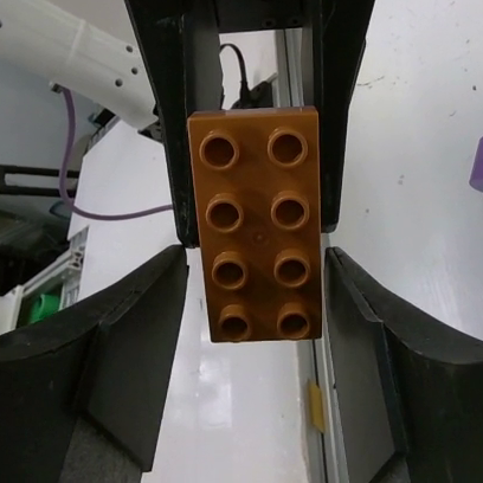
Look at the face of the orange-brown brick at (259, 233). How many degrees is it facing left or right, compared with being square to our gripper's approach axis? 2 degrees left.
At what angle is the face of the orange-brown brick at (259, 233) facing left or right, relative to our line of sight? 4 degrees left.
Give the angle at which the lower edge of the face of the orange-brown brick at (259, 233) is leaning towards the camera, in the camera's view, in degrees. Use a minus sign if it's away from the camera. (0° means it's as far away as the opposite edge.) -19
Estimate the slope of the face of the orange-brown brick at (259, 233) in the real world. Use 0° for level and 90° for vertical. 57 degrees.
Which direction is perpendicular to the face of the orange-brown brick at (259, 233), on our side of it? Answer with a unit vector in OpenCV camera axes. (-0.10, 0.34, -0.94)
